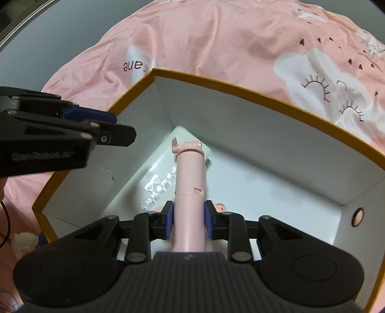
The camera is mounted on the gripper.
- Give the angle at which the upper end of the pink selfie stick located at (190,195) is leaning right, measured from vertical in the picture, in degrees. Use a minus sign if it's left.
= 3
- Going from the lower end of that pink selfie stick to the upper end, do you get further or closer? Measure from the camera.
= further
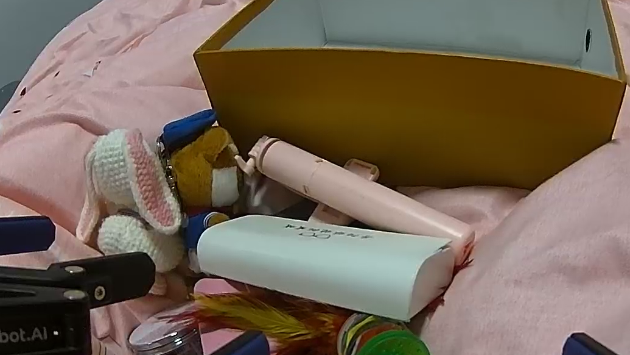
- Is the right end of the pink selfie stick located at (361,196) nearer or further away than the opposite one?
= nearer
